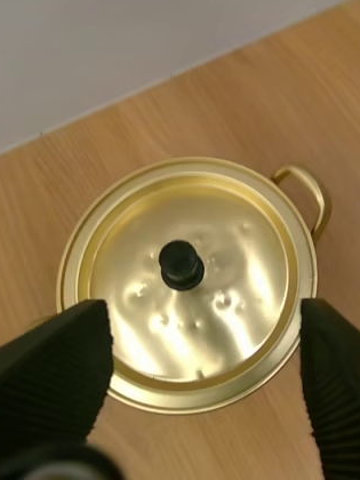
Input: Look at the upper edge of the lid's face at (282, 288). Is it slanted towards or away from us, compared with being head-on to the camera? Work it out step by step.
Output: Normal (right, down, forward): [-0.19, -0.34, -0.92]
Result: Away.
